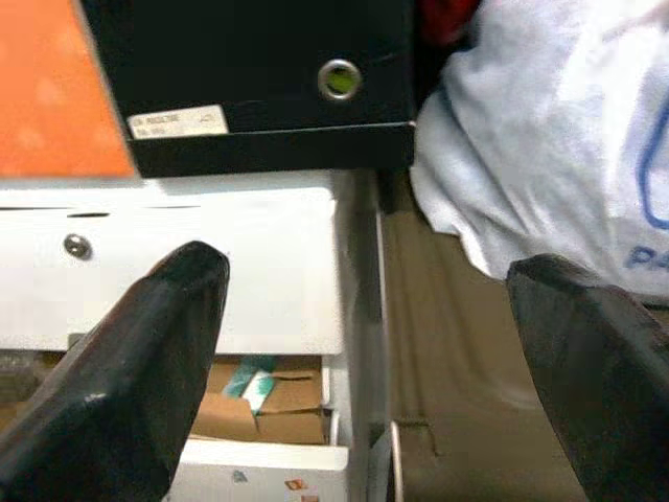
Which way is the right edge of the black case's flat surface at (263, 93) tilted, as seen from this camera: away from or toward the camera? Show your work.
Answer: Normal (right, down, forward): [-0.11, 0.59, -0.80]
Result: toward the camera
